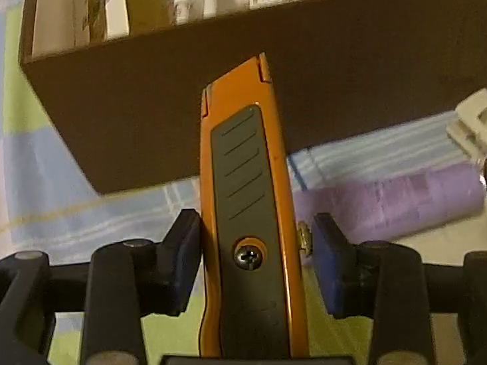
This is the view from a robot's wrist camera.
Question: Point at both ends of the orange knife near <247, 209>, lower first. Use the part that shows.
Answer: <262, 360> and <234, 57>

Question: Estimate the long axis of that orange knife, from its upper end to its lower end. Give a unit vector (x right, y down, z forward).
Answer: (0.08, 0.90, -0.42)

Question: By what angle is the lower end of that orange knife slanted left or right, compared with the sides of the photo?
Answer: 5° right

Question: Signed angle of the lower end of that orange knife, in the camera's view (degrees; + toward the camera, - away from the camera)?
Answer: 24

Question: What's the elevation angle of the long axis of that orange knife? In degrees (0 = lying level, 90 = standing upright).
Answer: 5°

